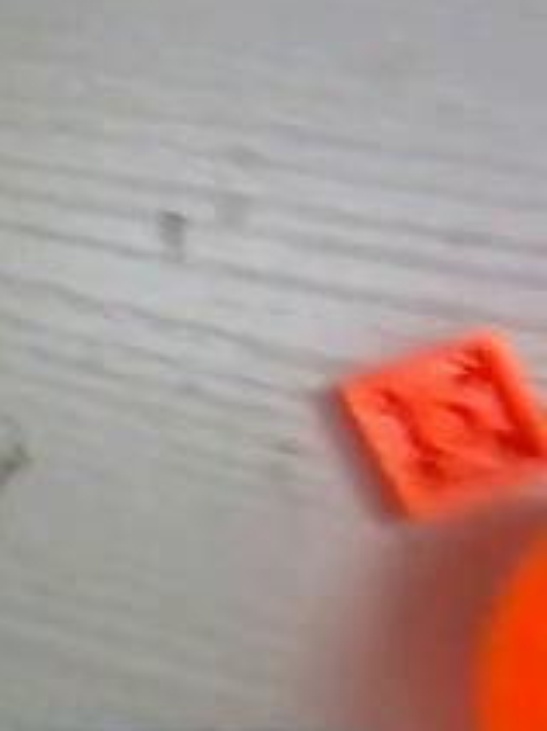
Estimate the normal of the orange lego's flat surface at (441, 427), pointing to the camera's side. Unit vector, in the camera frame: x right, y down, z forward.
[0.26, -0.13, -0.96]
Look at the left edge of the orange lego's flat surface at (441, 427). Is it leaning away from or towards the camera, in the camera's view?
Towards.
